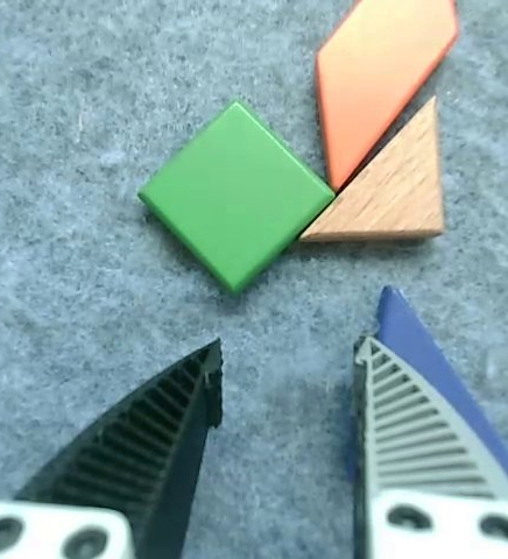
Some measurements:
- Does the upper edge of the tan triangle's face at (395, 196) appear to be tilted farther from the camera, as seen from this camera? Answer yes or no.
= yes
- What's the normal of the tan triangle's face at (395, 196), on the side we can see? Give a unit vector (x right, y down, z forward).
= [-0.01, -0.11, -0.99]
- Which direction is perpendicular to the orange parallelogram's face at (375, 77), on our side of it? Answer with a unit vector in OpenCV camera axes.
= [-0.05, -0.06, -1.00]
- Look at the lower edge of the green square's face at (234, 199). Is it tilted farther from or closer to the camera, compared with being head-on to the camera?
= closer to the camera
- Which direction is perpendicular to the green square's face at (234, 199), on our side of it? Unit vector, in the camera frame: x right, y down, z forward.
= [-0.02, -0.10, -0.99]
